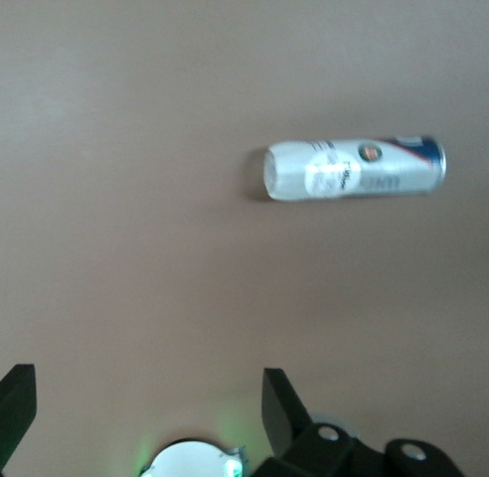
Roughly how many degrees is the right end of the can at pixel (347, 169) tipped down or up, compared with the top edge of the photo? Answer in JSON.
{"direction": "up", "degrees": 3}
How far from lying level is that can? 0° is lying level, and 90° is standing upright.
0°
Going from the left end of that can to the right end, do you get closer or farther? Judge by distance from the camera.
Farther
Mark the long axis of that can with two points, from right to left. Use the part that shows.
(446, 164) and (263, 173)
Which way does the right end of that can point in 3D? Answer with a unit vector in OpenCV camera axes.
[0.98, -0.06, 0.19]
